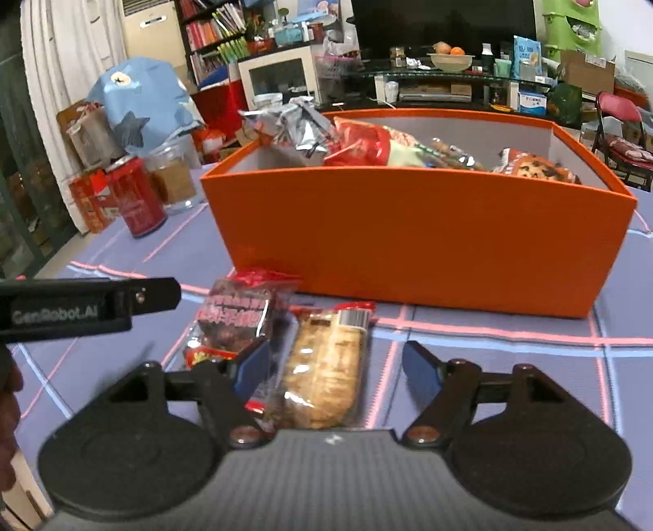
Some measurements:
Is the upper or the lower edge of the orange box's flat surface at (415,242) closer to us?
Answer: upper
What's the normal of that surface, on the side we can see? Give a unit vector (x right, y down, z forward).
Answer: (-0.29, 0.63, -0.72)
